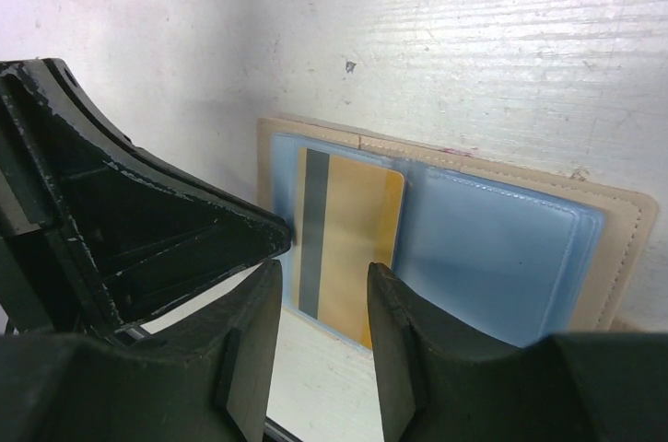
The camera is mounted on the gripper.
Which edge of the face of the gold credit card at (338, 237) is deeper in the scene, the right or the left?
Left
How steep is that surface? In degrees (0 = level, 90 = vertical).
2°
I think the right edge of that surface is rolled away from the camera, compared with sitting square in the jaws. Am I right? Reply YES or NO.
NO
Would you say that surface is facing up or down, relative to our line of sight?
Down
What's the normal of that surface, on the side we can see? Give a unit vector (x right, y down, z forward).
x=-0.61, y=0.24, z=-0.75
